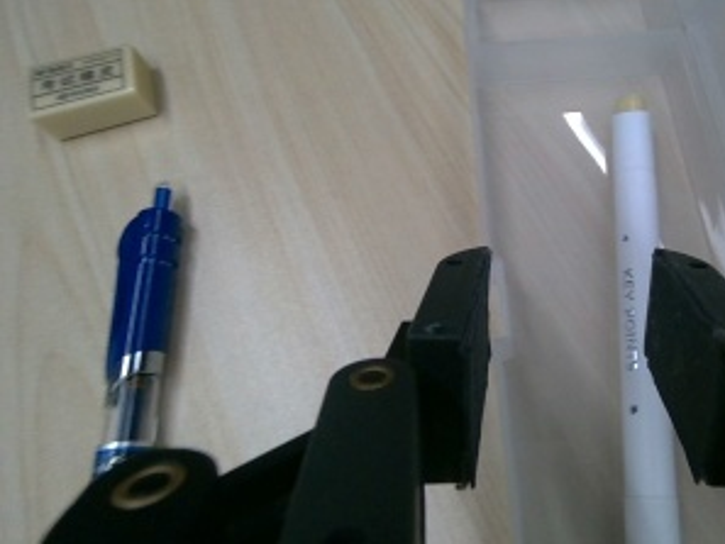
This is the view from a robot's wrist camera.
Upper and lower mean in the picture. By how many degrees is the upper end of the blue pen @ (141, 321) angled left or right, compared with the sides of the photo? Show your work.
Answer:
Ends: upper (157, 183); lower (123, 471)
Result: 7 degrees right
